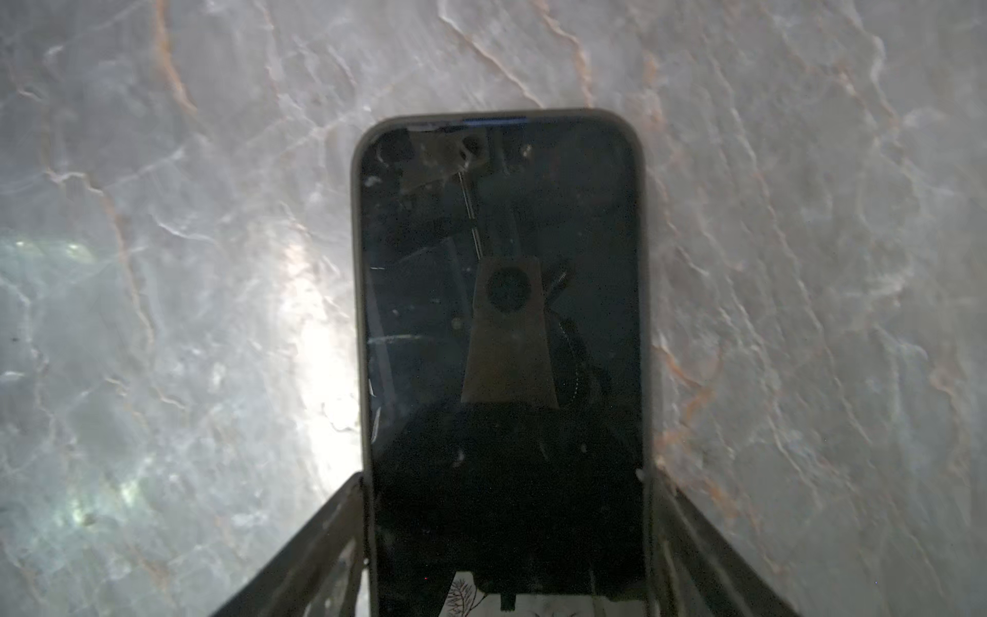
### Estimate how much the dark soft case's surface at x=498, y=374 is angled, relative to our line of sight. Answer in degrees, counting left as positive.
0

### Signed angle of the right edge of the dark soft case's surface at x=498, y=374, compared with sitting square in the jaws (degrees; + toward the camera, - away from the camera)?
-1

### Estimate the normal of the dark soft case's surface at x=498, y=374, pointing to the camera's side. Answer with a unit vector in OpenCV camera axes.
[-0.01, 0.04, -1.00]

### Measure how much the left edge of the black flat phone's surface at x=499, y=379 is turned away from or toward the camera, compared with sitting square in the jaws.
1° toward the camera

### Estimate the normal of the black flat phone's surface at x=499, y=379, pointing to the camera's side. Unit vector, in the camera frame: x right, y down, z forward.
[-0.01, 0.04, -1.00]

